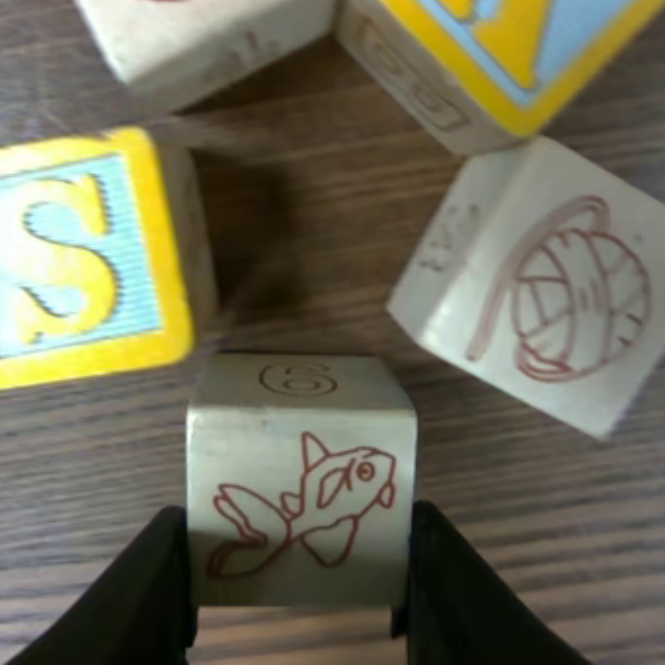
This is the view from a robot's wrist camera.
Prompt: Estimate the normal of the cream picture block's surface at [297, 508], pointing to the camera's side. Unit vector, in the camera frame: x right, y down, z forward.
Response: [0.06, 0.11, -0.99]

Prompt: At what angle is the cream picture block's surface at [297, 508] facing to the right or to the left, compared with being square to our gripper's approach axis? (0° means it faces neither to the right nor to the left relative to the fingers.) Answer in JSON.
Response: {"direction": "right", "degrees": 1}

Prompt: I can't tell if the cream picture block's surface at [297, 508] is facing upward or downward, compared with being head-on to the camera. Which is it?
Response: down

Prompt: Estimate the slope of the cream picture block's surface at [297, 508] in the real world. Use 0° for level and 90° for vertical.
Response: 5°

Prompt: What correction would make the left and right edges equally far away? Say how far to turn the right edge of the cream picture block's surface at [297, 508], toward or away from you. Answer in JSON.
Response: {"turn": "toward", "degrees": 1}

